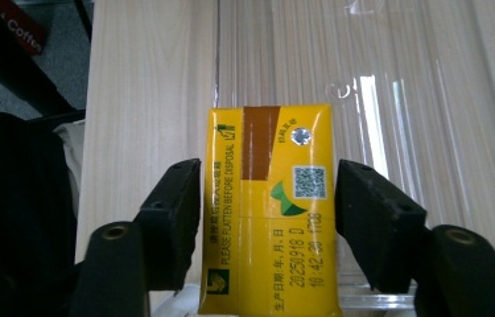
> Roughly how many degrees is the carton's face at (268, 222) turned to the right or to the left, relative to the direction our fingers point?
To the left by 8 degrees.
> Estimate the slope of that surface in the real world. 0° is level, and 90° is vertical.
1 degree.
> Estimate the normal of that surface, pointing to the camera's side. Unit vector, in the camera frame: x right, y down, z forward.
[-0.09, -0.24, -0.97]
